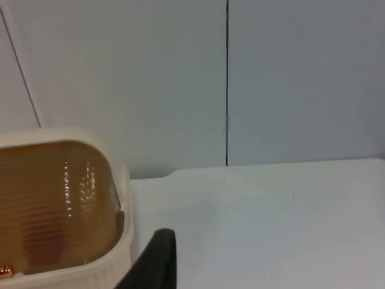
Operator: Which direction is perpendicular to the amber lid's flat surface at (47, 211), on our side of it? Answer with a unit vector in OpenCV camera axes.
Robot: [0.13, -0.12, -0.98]
